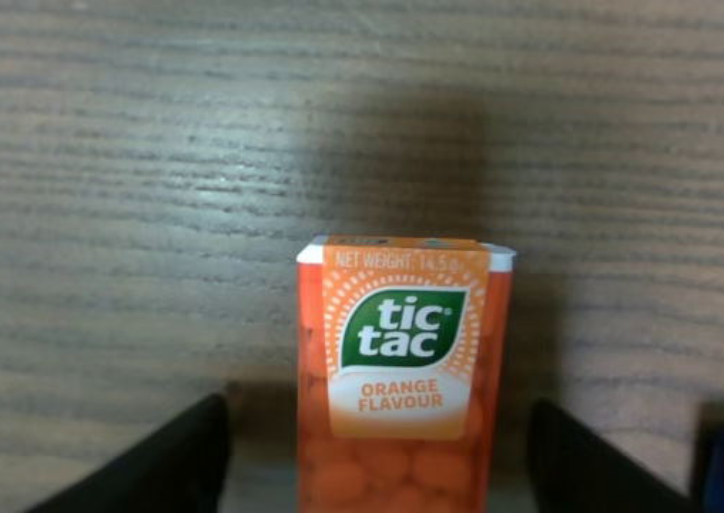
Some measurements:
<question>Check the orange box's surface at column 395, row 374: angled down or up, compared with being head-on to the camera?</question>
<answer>down</answer>
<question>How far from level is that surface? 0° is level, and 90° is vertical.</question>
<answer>2°</answer>
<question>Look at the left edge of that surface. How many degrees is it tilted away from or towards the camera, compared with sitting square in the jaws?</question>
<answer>4° towards</answer>
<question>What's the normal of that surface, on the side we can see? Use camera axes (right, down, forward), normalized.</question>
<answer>[0.00, 0.14, -0.99]</answer>
